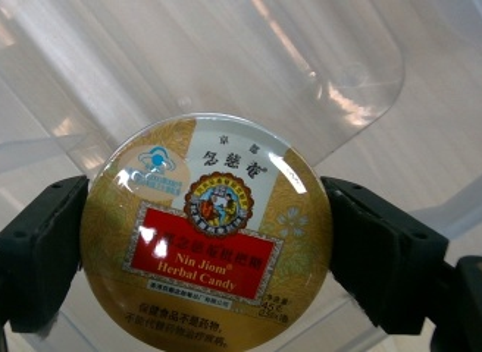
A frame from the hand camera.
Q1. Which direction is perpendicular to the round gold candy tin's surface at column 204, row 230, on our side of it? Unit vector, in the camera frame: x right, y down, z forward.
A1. x=0.21, y=0.11, z=-0.97

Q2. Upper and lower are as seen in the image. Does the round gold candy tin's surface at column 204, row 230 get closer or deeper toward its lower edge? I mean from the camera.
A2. deeper

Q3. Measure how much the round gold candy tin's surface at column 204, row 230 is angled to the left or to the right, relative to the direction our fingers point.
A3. 0 degrees

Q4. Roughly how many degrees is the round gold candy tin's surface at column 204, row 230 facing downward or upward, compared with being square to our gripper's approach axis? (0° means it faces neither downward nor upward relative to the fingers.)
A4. 12 degrees up

